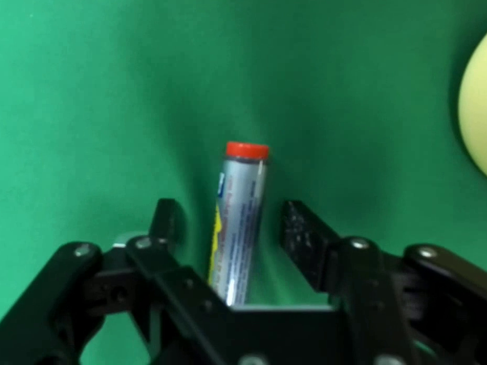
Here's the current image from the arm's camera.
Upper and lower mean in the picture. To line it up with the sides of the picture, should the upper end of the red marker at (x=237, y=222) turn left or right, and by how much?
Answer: turn it 8° left
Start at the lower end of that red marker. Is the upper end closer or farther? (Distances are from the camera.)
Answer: closer
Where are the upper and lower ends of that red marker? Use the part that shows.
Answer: (x=249, y=143) and (x=225, y=304)
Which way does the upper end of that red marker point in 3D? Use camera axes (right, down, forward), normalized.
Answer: x=0.14, y=-0.98, z=-0.16
